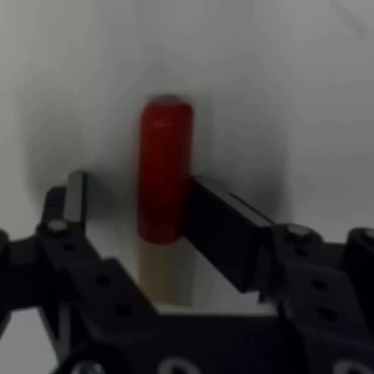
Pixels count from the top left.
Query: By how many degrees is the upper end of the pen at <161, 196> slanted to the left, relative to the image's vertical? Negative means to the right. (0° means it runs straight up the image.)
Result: -4
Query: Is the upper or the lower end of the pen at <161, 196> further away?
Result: lower
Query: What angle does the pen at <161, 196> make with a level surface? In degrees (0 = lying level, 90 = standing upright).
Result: 1°
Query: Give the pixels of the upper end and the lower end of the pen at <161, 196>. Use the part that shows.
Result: <168, 95> and <153, 301>
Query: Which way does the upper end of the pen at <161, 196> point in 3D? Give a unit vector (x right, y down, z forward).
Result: [0.09, -0.89, -0.45]
